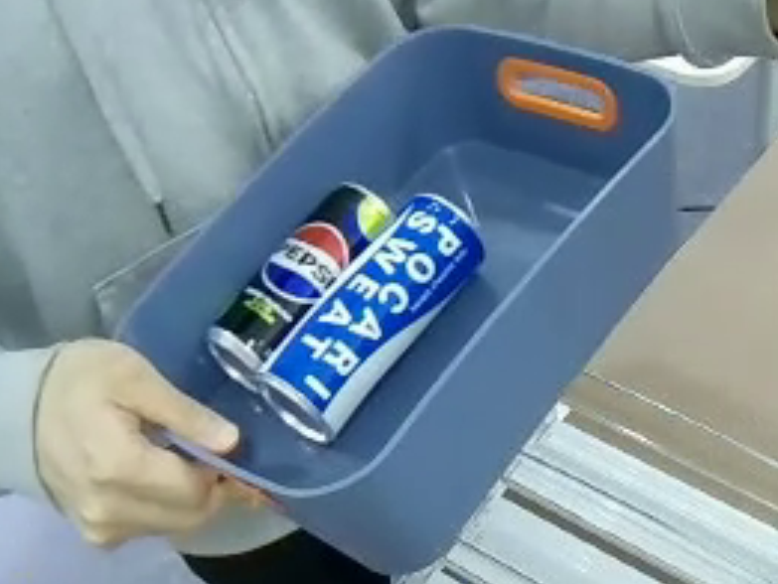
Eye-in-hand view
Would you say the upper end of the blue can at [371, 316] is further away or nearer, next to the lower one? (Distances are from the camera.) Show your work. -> Ends: upper [460, 211]; lower [285, 423]
Axis, lower to upper (right, down, forward): [0.60, -0.71, 0.37]
Result: further away
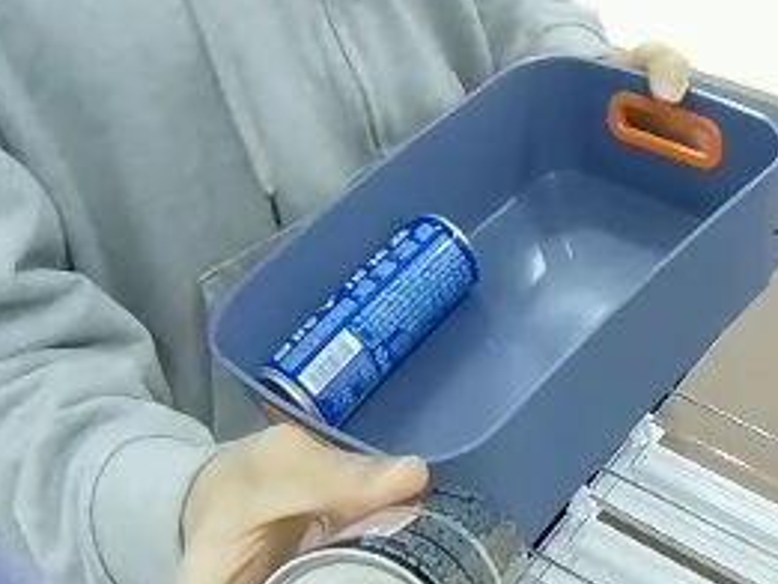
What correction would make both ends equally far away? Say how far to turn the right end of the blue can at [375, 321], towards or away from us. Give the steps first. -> Ends: right [465, 238]; left [289, 408]
Axis, left to right (right, down, forward): [0.67, -0.61, 0.42]
Result: turn it 24° towards us
